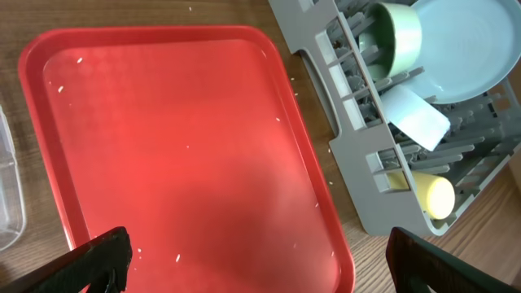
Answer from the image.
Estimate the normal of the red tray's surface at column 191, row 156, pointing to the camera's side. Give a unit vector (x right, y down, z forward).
[0.47, -0.22, -0.85]
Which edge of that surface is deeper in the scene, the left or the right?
the right edge
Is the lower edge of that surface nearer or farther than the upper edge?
nearer
